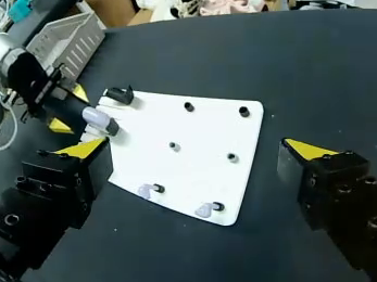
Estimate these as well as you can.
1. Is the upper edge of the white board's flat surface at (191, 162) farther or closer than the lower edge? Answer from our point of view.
farther
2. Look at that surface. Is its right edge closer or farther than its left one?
closer
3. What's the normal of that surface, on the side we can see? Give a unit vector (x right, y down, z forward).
x=-0.41, y=-0.35, z=-0.84
